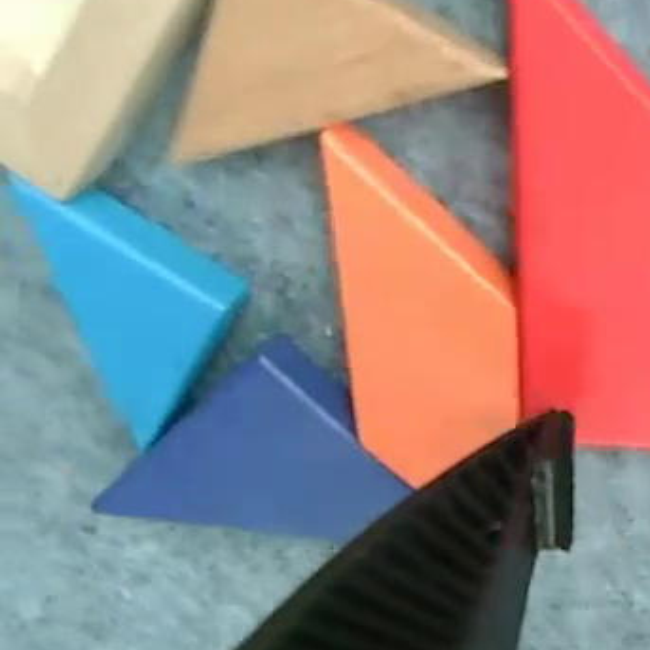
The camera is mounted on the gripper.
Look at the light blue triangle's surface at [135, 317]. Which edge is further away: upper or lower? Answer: lower
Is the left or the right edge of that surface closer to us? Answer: right
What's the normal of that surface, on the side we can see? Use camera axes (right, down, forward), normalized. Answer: x=-0.37, y=0.46, z=-0.81
